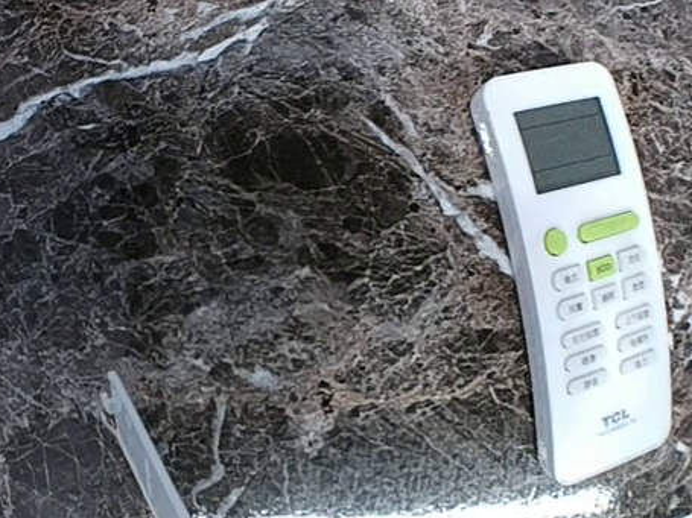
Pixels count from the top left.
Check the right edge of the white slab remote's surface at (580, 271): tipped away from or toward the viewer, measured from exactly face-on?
away

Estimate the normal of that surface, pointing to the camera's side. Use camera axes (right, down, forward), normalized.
(0.13, 0.01, -0.99)

